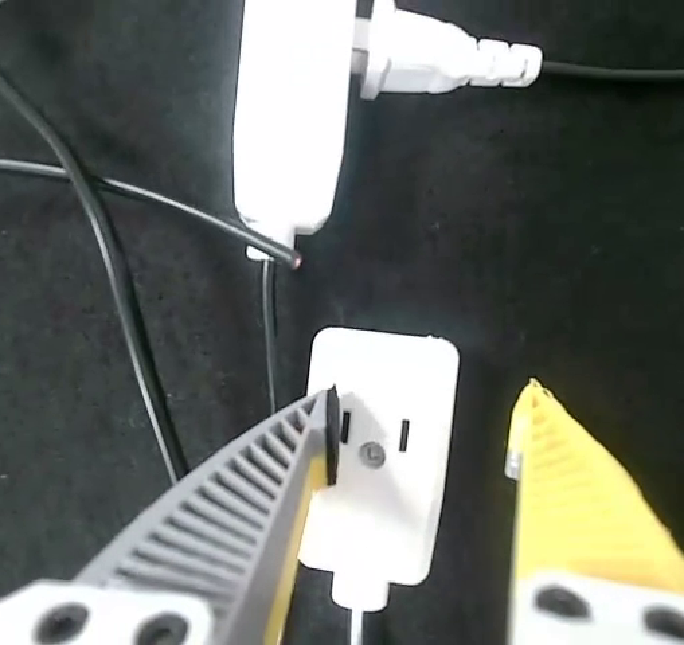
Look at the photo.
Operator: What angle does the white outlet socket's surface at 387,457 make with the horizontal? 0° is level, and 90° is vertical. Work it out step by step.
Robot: Normal (right, down, forward): x=-0.17, y=-0.04, z=-0.99
Up: x=-0.09, y=-0.02, z=-1.00
Result: 4 degrees
